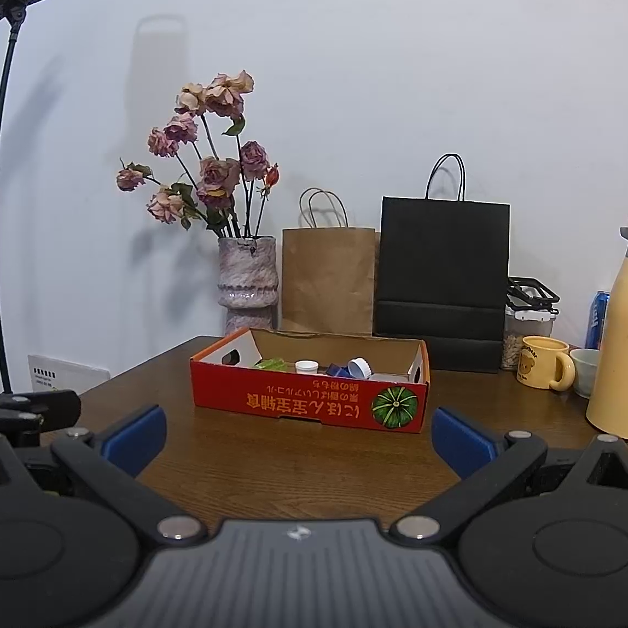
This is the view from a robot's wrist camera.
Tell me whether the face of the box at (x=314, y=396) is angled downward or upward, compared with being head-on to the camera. Downward.
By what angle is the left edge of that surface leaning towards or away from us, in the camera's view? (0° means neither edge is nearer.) 14° away from us.
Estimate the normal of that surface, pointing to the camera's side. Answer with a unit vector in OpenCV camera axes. [-0.22, 0.23, -0.95]
